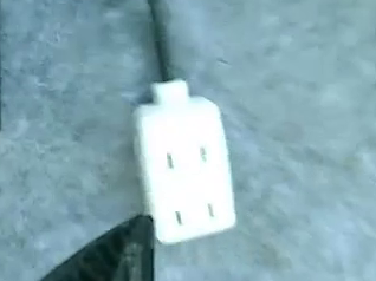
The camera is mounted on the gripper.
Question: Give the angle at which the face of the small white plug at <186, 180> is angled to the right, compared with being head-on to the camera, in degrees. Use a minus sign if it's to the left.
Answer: 12

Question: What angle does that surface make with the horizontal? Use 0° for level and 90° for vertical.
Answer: 6 degrees

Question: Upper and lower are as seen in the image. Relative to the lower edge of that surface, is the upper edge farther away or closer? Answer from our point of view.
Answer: closer

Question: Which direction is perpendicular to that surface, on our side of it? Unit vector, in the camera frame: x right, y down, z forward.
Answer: (0.21, 0.12, -0.97)

